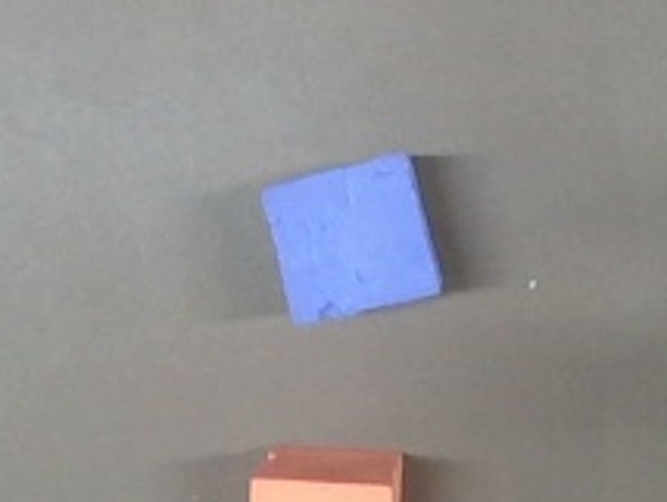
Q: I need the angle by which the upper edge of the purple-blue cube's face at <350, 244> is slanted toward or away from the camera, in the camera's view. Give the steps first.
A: Normal (right, down, forward): x=-0.08, y=0.07, z=-0.99
Result: toward the camera by 4°
